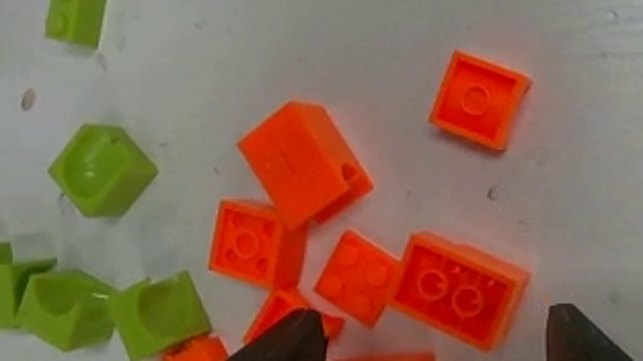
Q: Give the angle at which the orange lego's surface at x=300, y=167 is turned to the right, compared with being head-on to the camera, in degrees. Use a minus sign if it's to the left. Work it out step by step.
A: Normal (right, down, forward): x=-0.41, y=0.04, z=-0.91
Result: -26
